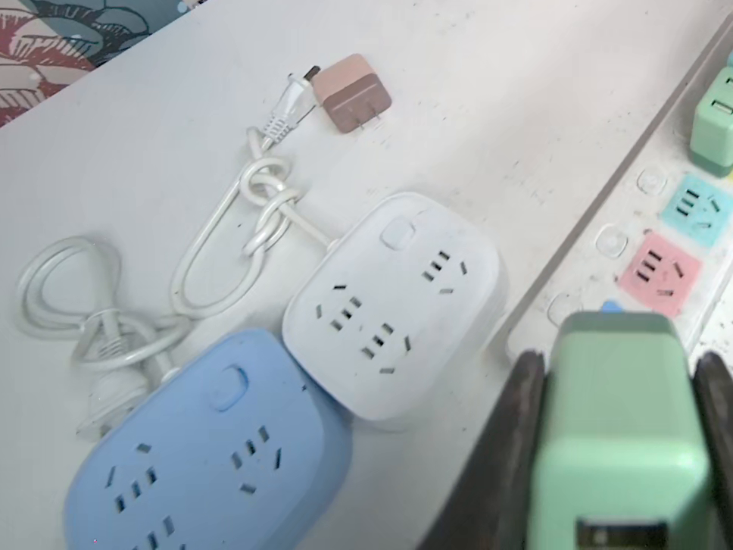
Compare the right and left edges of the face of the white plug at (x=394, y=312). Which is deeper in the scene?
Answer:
the left edge
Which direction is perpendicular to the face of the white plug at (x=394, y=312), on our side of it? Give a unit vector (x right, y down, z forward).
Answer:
x=-0.43, y=-0.39, z=-0.82
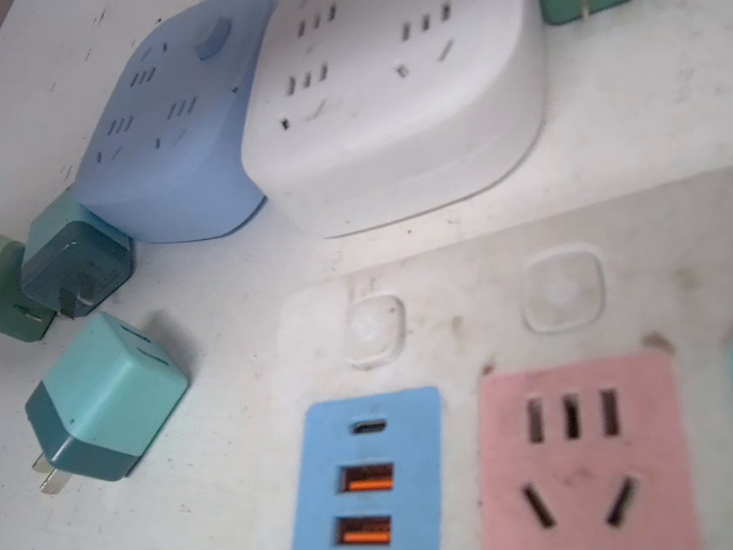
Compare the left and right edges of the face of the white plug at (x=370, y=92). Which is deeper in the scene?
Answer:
the left edge
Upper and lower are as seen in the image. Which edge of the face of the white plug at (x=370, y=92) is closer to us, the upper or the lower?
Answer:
the lower edge
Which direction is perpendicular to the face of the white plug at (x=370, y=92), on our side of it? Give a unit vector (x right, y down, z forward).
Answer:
x=-0.53, y=-0.49, z=-0.70
